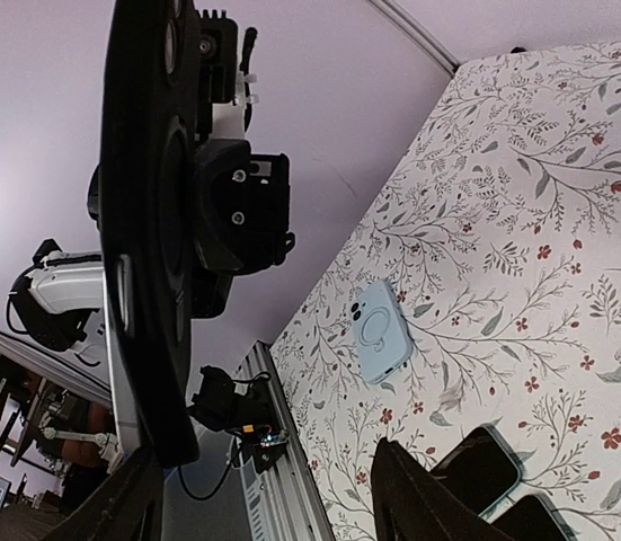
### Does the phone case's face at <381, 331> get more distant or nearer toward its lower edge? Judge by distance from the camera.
Nearer.

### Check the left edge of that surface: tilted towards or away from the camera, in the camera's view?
Away.

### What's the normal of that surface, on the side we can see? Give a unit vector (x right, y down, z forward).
[-0.76, -0.49, -0.42]

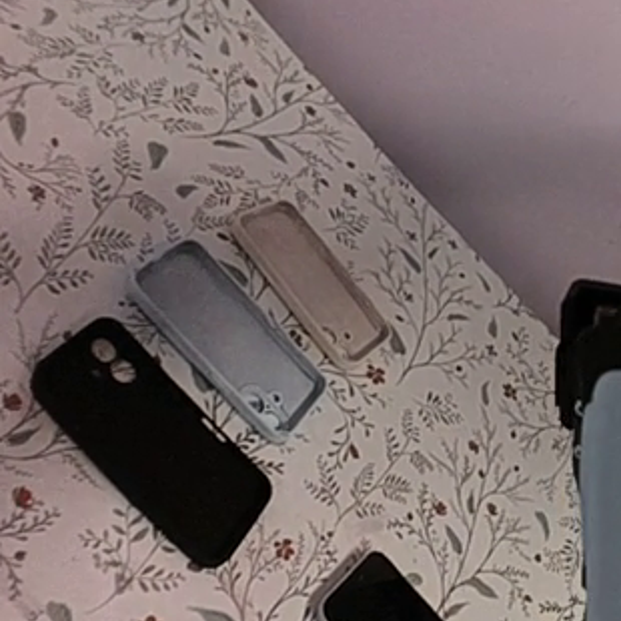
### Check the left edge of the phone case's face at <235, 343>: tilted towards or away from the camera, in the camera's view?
Towards.

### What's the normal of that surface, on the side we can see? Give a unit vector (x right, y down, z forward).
[0.53, -0.53, -0.66]

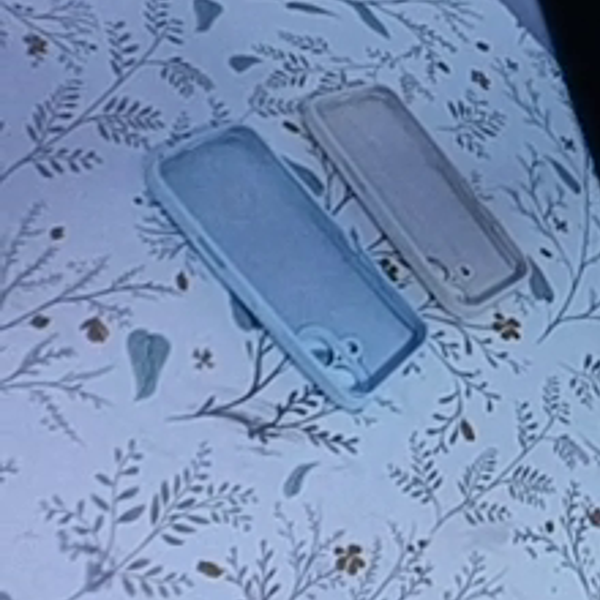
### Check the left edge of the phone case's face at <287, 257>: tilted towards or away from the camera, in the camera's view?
Towards.

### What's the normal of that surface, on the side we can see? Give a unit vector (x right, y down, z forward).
[0.40, -0.51, -0.76]

